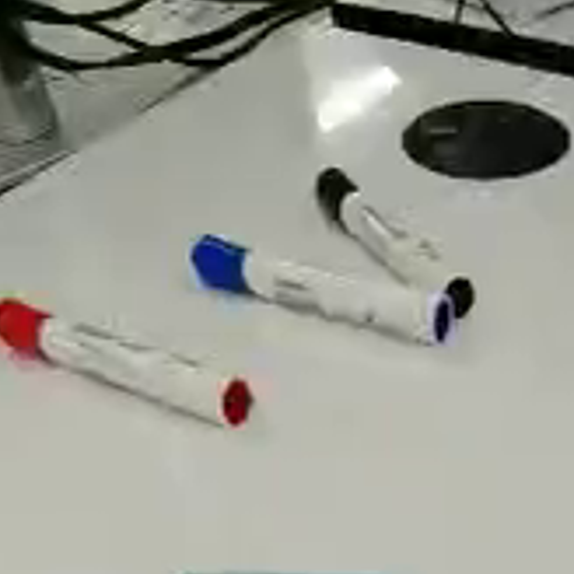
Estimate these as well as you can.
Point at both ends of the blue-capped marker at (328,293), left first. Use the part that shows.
(193,260) and (453,324)
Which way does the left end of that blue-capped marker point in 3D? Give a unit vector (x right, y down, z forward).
[-0.81, -0.13, 0.57]
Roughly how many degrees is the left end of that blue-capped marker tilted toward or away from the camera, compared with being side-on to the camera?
33° away
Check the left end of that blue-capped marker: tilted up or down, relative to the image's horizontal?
up
